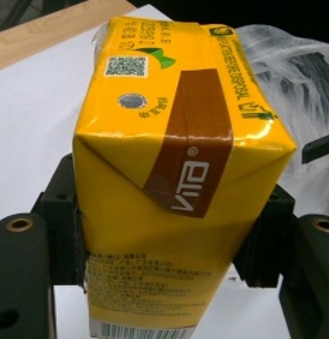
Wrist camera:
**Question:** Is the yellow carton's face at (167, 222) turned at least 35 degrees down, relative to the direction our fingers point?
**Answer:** No.

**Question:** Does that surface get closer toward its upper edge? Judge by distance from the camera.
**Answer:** Yes.

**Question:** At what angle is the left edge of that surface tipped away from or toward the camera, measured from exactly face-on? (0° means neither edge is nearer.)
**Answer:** Toward the camera by 5 degrees.

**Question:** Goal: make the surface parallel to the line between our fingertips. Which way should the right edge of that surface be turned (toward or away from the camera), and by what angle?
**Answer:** Turn it away from the camera by 3 degrees.

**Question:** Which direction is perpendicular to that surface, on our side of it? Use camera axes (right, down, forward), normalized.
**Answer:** [0.06, 0.59, -0.80]

